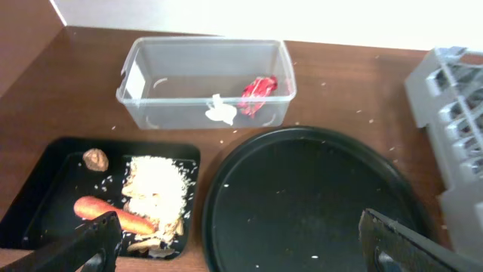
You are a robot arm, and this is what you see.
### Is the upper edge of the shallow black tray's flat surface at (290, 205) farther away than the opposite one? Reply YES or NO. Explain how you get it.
Normal (right, down, forward): [0.04, -0.56, -0.83]
Result: YES

